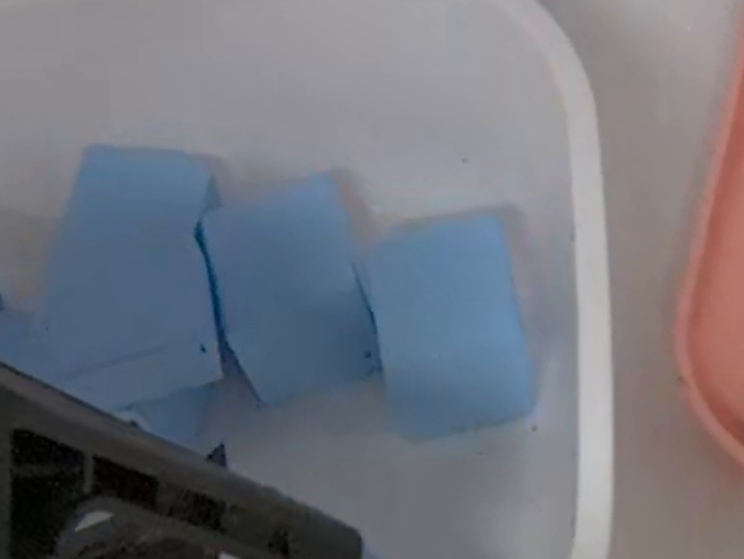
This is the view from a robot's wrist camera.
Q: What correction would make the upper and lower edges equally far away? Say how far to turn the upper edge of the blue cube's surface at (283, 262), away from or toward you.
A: Turn it toward me by 33°
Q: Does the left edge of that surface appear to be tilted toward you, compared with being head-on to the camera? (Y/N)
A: N
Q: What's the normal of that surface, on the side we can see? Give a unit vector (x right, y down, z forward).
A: (-0.25, -0.51, -0.82)
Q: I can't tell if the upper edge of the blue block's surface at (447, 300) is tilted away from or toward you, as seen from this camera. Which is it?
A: Away from me
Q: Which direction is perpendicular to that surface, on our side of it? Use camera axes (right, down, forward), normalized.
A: (-0.18, -0.53, -0.83)
